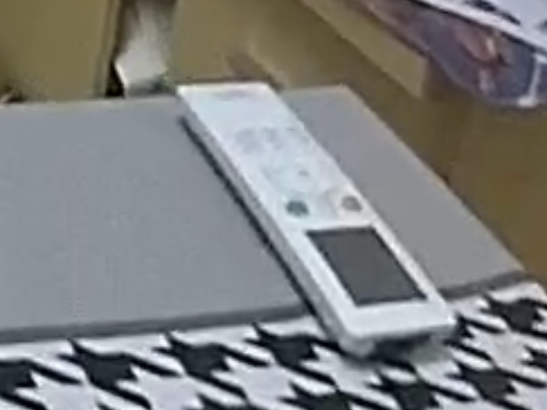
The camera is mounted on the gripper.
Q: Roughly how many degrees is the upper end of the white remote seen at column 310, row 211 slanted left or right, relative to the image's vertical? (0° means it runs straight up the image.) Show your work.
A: Ends: upper column 195, row 68; lower column 418, row 358
Result: left by 38°
